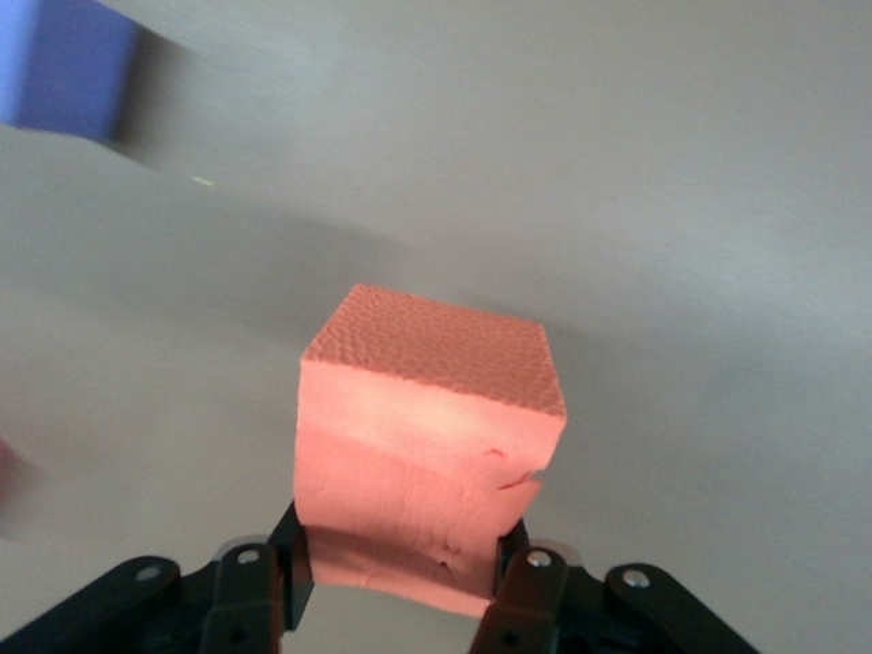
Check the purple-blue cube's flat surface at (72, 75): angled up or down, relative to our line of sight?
down
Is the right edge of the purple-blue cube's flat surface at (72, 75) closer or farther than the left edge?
farther
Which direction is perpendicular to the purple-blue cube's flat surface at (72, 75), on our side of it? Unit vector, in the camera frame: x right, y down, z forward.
x=0.91, y=0.41, z=0.07
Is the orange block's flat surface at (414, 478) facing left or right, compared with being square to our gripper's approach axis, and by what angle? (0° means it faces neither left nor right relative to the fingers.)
8 degrees left
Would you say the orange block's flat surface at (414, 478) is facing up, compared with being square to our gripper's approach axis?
no
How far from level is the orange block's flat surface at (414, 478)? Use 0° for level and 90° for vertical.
11 degrees
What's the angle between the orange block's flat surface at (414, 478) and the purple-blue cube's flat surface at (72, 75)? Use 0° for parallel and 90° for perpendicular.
90 degrees
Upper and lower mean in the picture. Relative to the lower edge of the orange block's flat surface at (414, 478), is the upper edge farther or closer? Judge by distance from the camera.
closer
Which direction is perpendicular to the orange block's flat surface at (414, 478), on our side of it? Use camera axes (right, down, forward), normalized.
x=-0.13, y=0.43, z=-0.90
